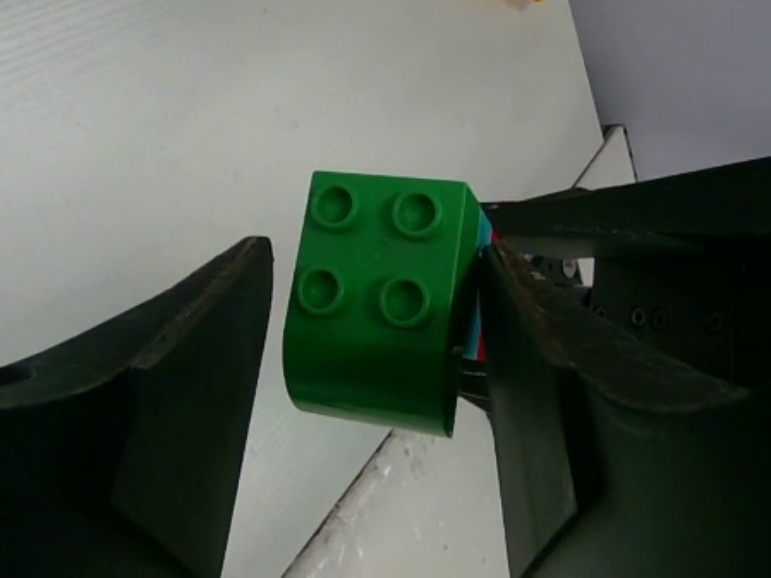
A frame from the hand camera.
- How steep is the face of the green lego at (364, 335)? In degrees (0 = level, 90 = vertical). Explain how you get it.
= Normal (right, down, forward): x=-0.19, y=-0.07, z=-0.98
Up: x=0.76, y=0.09, z=-0.65
Result: 61 deg
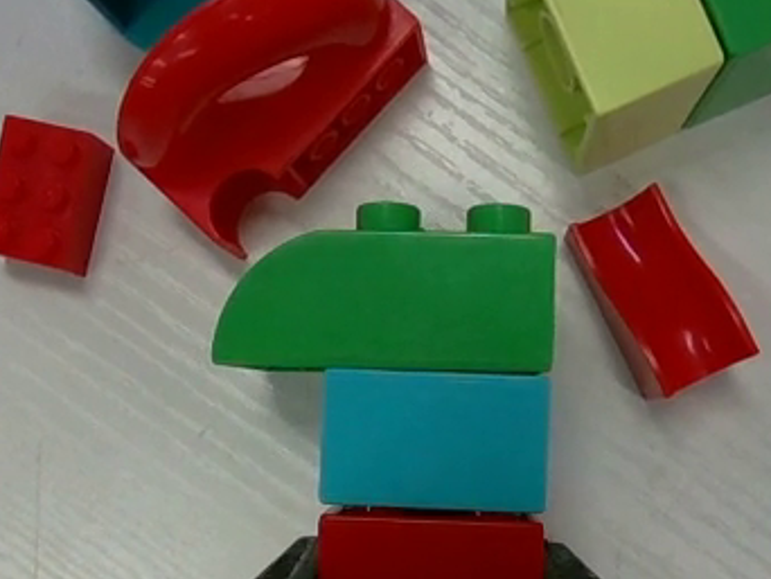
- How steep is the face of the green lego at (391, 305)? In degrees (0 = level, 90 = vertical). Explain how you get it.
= Normal (right, down, forward): x=-0.10, y=-0.16, z=-0.98
Up: x=-0.12, y=-0.13, z=-0.98
Result: 2 deg
